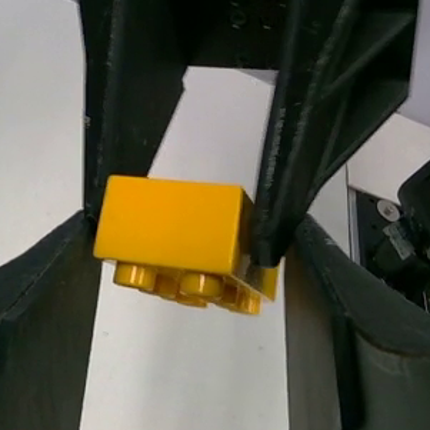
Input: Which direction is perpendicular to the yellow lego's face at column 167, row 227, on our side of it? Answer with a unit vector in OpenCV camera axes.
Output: [-0.21, -0.18, -0.96]
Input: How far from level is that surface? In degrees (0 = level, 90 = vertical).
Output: 43°.
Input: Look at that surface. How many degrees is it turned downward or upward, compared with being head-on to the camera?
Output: Up by 10°.
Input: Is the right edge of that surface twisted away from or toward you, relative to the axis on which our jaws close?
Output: Toward.
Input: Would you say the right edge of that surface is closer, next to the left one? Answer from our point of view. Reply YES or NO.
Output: YES
